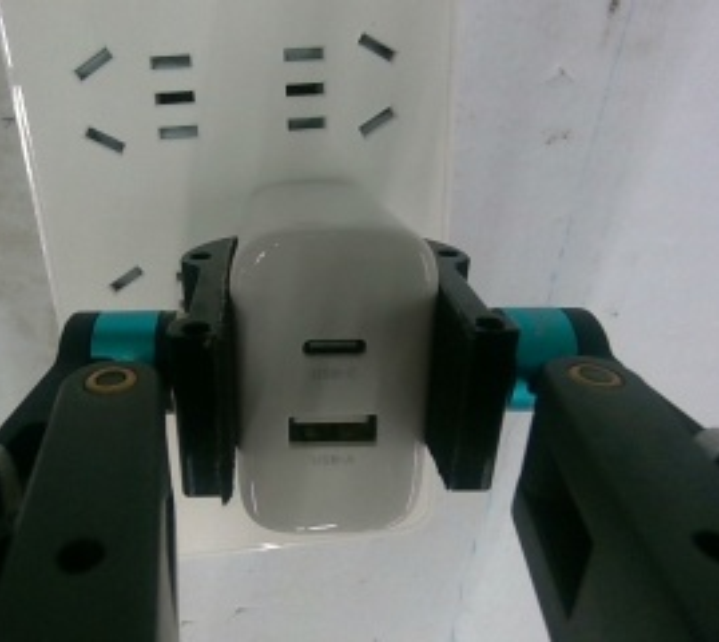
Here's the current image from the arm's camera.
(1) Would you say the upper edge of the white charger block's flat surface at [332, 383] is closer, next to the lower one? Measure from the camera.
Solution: yes
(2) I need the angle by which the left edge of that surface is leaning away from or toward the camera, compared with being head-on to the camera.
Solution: 5° toward the camera
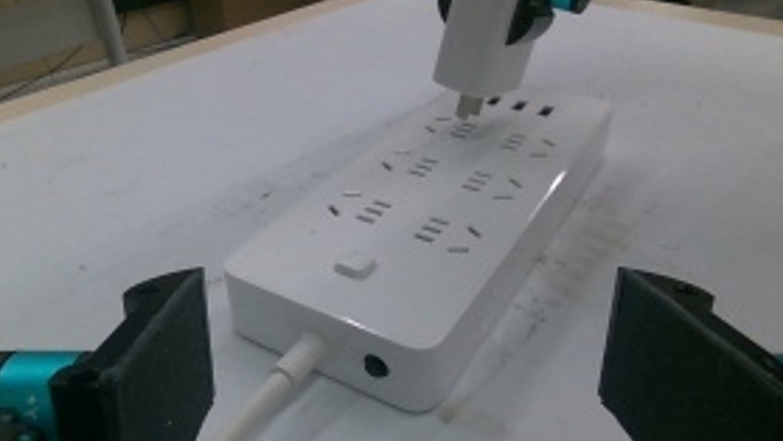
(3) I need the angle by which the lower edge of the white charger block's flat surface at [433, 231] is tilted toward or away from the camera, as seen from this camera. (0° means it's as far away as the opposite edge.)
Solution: 56° toward the camera
